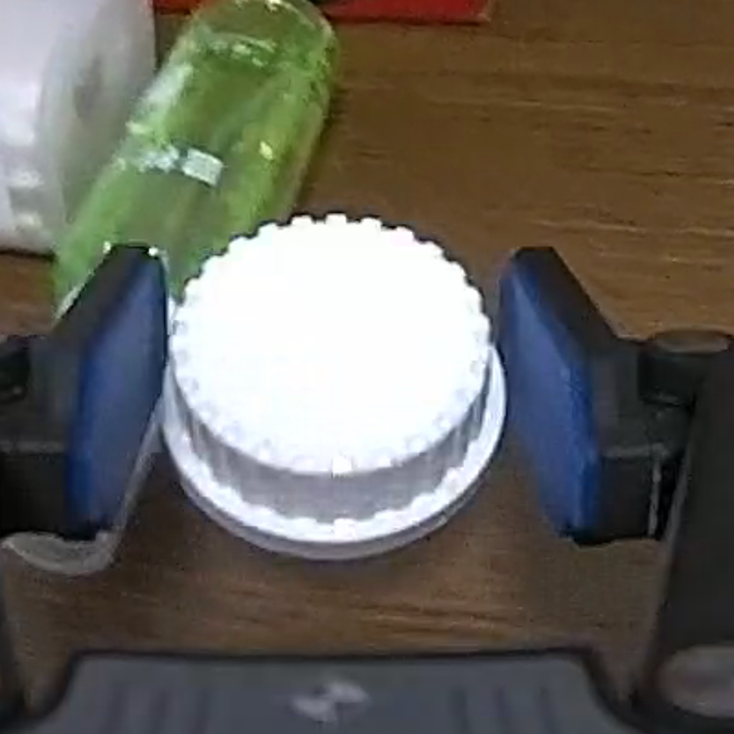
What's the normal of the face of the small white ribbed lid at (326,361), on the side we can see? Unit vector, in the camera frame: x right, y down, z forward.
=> x=0.01, y=-0.60, z=-0.80
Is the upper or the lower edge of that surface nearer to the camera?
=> Lower.
